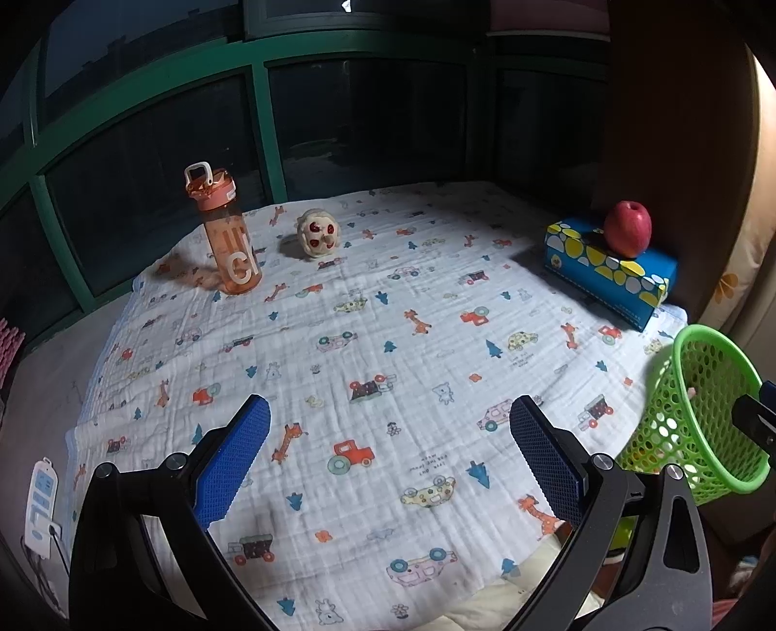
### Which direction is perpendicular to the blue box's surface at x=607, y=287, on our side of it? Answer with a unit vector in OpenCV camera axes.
[-0.84, 0.48, -0.25]

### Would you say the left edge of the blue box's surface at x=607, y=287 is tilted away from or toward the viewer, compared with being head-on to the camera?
away from the viewer

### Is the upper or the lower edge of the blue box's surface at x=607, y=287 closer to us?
the upper edge

